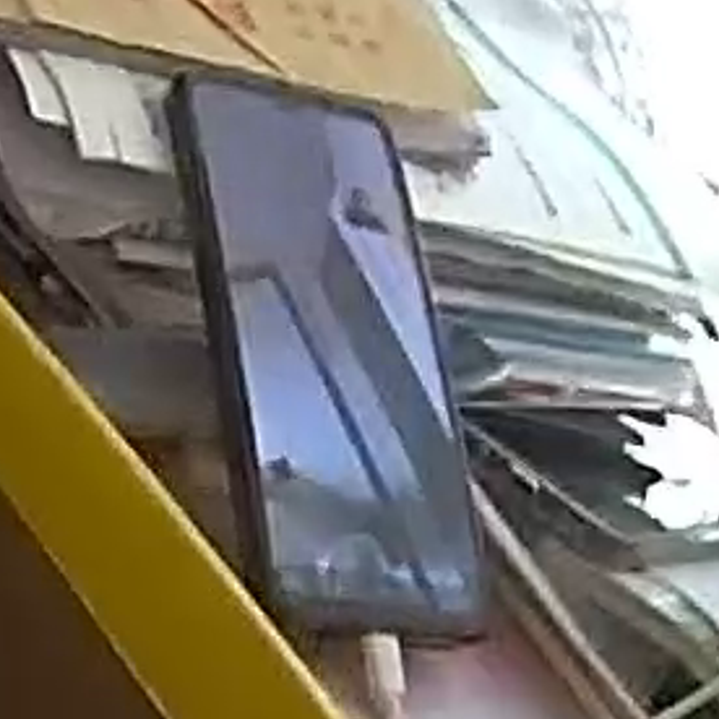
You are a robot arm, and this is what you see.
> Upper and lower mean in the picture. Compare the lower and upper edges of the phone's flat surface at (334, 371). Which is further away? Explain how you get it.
Normal (right, down, forward): x=0.53, y=-0.45, z=-0.71
Result: Upper.
